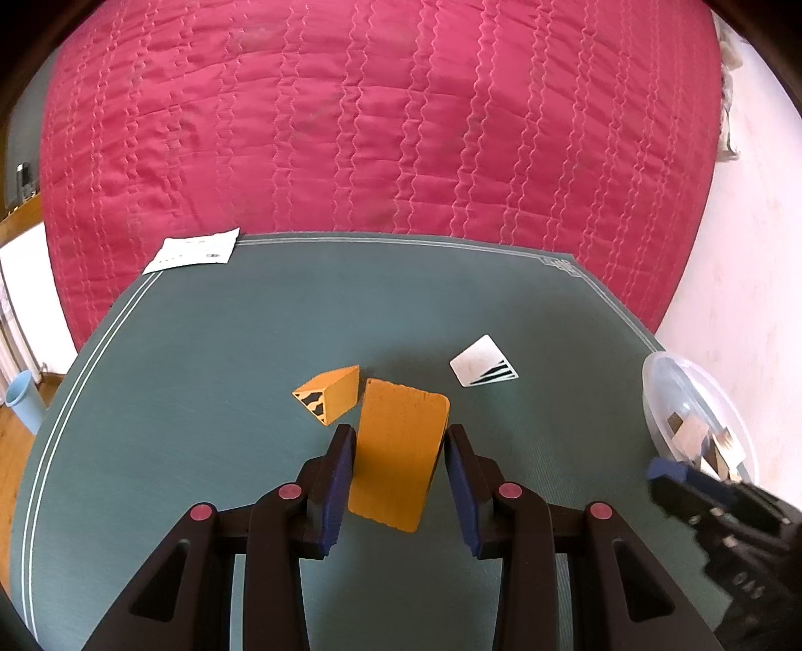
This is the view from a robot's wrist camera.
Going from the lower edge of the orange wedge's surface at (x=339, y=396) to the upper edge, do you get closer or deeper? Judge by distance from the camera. Closer
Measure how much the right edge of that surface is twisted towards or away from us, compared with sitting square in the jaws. 48 degrees away from us
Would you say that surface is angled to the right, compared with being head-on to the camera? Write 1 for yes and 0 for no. 1
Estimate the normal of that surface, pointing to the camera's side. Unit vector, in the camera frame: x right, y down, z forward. x=0.74, y=0.49, z=-0.46
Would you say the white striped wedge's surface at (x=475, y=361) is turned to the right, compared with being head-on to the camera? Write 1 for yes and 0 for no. 0
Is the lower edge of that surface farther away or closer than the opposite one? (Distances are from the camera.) Closer
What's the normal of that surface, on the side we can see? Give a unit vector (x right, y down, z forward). x=-0.57, y=-0.48, z=-0.67
